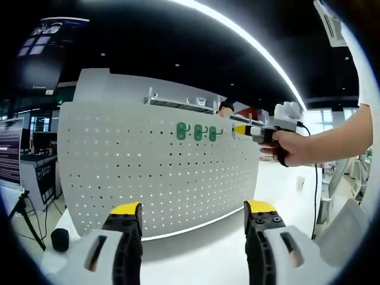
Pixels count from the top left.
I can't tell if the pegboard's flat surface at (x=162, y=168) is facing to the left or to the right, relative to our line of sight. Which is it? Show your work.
Normal (right, down, forward): x=0.49, y=0.03, z=-0.87
Result: right
